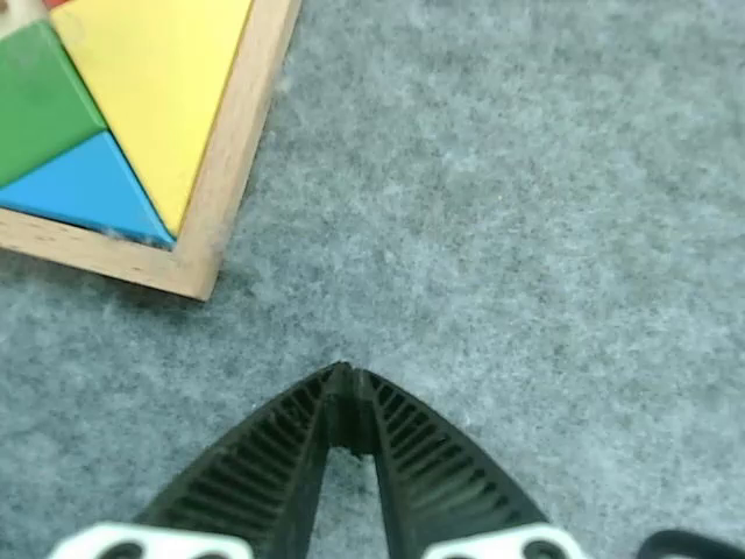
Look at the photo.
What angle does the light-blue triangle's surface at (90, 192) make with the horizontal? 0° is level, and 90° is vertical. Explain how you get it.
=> Normal (right, down, forward): (0.03, -0.13, -0.99)
Up: (0.02, -0.14, -0.99)
Result: 1 degree
